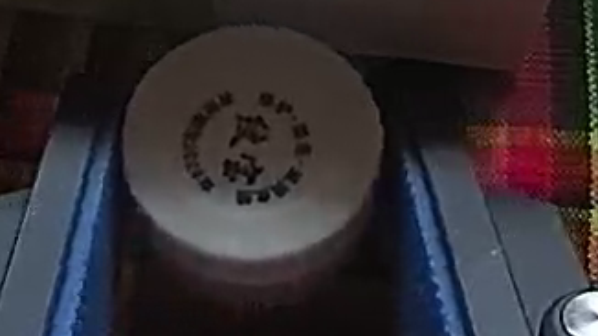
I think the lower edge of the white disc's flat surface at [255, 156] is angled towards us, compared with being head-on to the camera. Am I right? Yep
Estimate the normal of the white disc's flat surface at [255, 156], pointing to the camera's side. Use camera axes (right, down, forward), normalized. [0.01, -0.28, -0.96]
